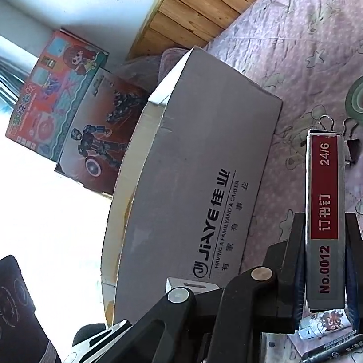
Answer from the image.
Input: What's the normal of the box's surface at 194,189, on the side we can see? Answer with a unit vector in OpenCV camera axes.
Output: [0.33, 0.01, -0.94]
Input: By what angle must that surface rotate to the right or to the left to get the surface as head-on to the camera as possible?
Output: Turn it left by 22 deg
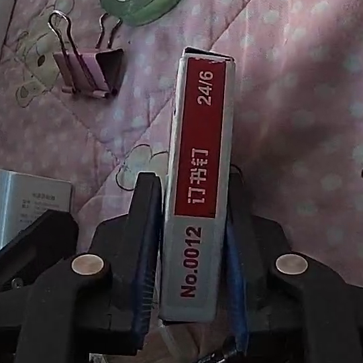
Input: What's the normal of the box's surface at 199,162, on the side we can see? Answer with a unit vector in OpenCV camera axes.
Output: [0.04, -0.04, -1.00]
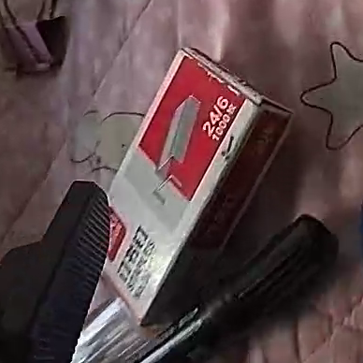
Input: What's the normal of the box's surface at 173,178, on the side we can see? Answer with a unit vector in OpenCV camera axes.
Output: [-0.74, -0.13, -0.66]
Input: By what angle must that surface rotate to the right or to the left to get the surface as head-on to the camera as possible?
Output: Turn it right by 49 deg
